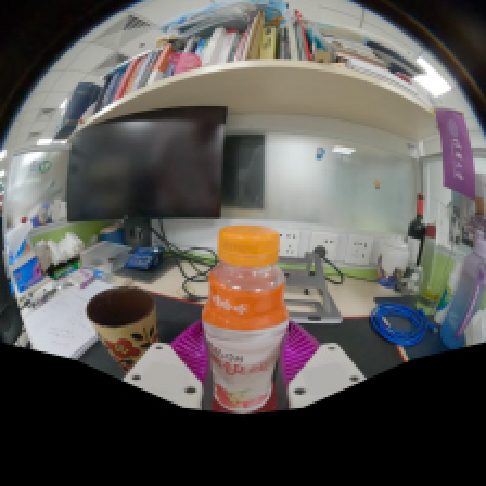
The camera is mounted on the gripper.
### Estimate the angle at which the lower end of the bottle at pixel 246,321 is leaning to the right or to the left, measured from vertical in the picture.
1 degree left.

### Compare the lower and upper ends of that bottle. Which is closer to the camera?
Upper.

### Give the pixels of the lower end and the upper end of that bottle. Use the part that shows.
243,411 and 248,226

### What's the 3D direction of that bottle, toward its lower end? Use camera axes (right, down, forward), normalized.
(-0.01, 0.99, 0.15)

